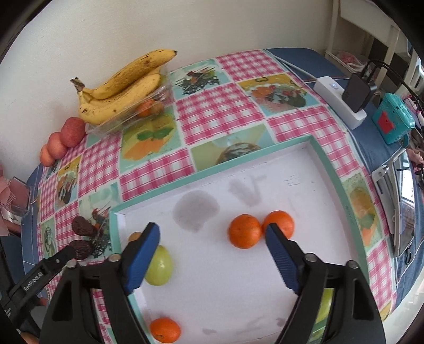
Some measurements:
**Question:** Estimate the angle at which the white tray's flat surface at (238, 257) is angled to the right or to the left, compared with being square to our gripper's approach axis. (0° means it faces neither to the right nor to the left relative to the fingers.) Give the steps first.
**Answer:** Normal (right, down, forward): x=-0.17, y=-0.39, z=-0.91
Fingers: x=-0.01, y=-0.20, z=0.98
Result: left by 13°

